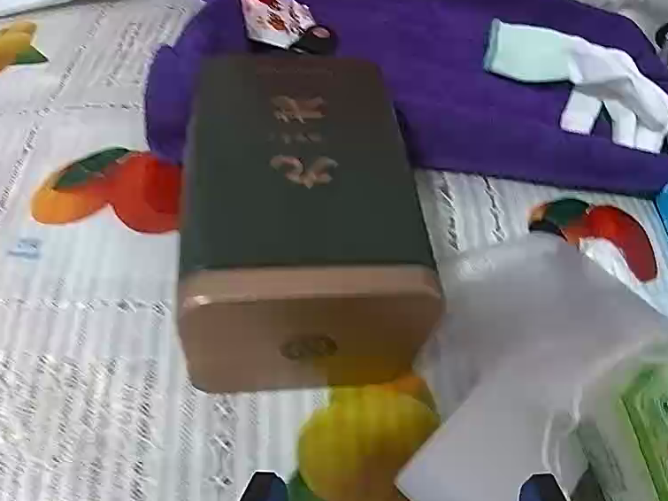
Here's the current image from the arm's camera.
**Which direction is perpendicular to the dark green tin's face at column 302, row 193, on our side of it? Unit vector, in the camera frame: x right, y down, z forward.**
[0.13, -0.59, -0.79]

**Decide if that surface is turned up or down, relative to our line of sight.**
Up.

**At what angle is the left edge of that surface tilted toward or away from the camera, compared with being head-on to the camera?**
7 deg toward.

